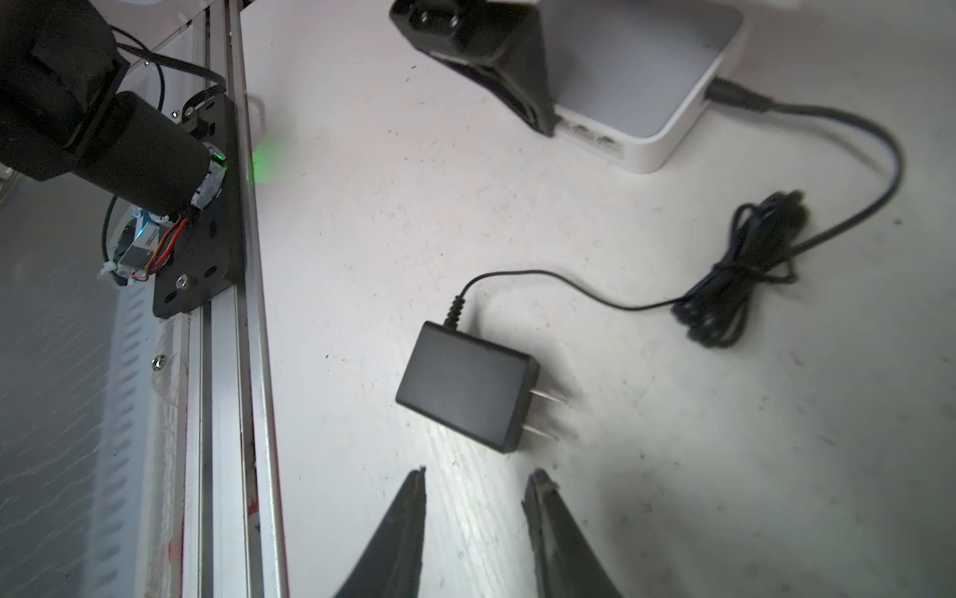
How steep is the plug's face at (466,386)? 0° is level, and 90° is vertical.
4°
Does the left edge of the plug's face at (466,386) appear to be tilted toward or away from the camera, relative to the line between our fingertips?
Away
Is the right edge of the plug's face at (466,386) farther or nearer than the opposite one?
Nearer
